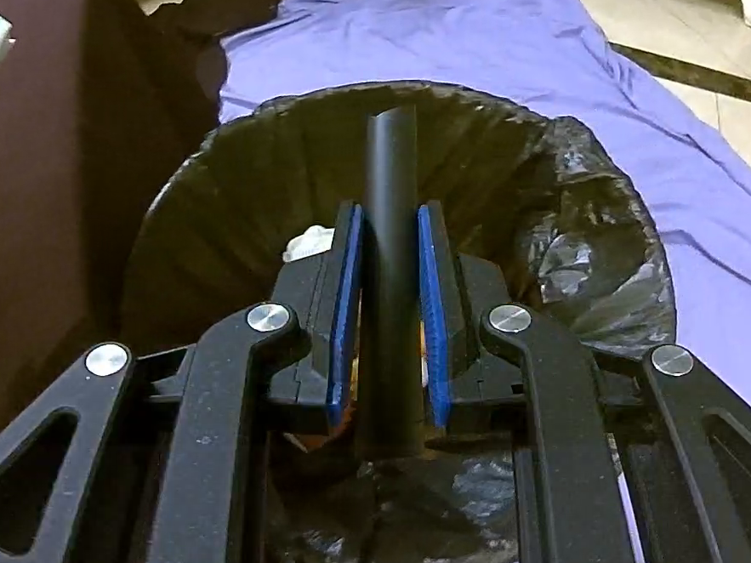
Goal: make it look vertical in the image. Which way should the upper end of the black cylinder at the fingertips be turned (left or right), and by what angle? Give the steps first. Ends: upper [394, 108]; lower [388, 459]
Result: Turn it 1 degree left
